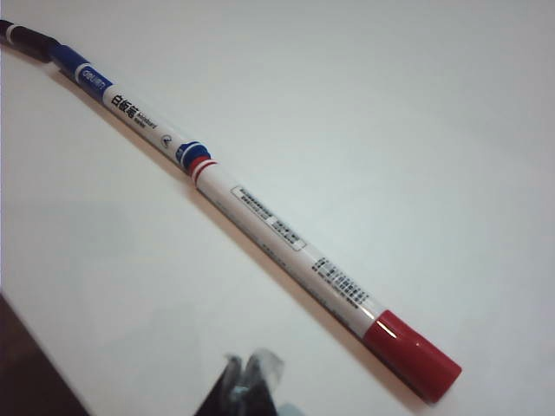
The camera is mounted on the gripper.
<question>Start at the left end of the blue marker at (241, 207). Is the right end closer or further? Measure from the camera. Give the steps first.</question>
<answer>Ends: right (449, 388); left (11, 8)
Axis, left to right (right, down, forward): x=0.69, y=0.57, z=-0.45
Result: closer</answer>
